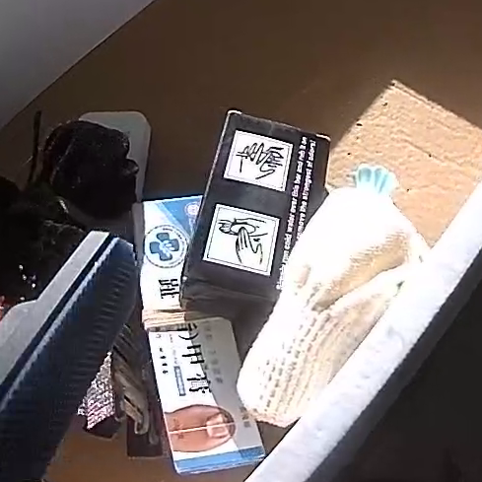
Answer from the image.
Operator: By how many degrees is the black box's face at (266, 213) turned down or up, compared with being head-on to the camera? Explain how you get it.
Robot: Normal (right, down, forward): x=0.15, y=-0.46, z=-0.87
Result: up by 31°
